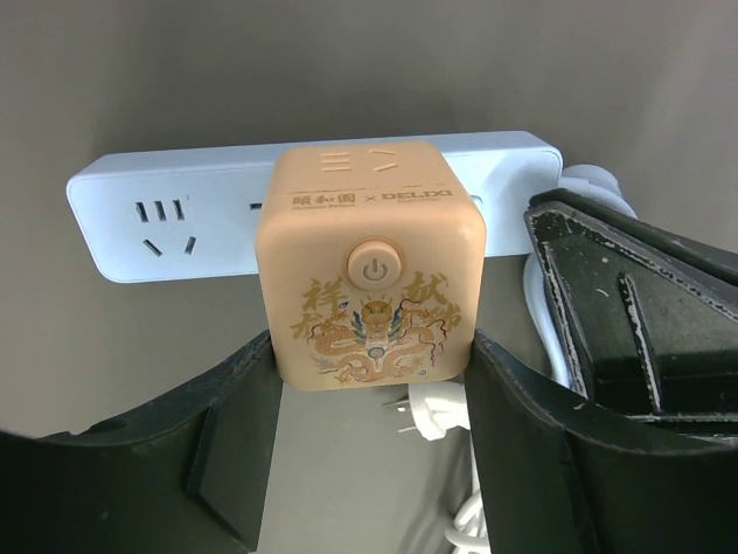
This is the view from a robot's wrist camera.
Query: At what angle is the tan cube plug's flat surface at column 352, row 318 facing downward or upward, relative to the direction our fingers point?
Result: 21° up.
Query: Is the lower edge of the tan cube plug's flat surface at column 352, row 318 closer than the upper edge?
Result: Nope.
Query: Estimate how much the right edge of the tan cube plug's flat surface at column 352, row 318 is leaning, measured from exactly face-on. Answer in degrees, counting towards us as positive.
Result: -4
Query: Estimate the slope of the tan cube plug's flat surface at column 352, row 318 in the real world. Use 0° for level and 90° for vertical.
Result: 13°.
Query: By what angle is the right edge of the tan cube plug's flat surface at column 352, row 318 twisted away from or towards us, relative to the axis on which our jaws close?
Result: 6° away.
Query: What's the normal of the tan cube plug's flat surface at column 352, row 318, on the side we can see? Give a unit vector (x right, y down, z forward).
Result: x=0.09, y=0.47, z=-0.88
